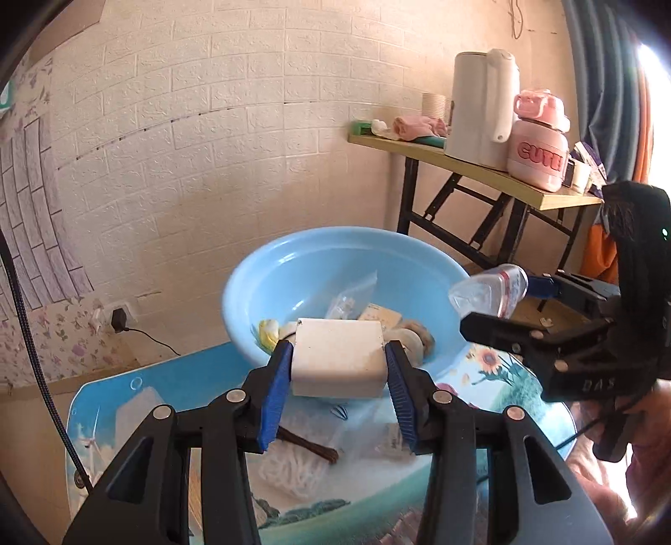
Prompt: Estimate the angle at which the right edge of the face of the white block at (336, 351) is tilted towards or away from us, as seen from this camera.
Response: Away from us by 6°

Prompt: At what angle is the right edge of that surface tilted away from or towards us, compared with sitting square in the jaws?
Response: Away from us by 4°

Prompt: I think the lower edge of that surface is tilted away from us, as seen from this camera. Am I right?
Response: No

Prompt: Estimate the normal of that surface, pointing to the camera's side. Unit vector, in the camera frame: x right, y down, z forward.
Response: [0.09, -0.82, -0.56]

